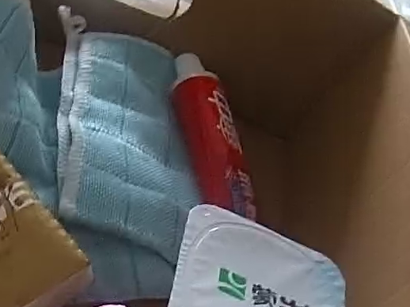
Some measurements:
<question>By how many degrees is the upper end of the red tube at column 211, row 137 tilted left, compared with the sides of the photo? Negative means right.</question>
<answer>17</answer>
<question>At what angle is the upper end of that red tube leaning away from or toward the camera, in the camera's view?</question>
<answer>36 degrees away from the camera.</answer>
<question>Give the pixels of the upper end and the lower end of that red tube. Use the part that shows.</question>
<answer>column 183, row 53 and column 236, row 222</answer>
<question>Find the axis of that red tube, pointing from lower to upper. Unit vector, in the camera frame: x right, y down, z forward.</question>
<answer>[-0.22, -0.80, 0.56]</answer>
